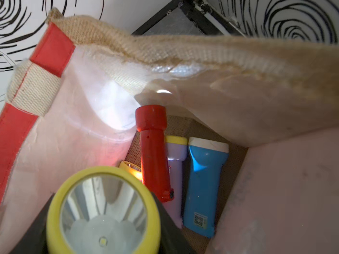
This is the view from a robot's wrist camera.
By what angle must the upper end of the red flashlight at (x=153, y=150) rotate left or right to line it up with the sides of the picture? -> Turn it 5° right.
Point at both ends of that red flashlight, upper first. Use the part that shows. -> (x=149, y=105) and (x=158, y=202)
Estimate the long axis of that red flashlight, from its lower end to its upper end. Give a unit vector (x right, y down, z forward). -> [-0.10, -0.98, 0.16]
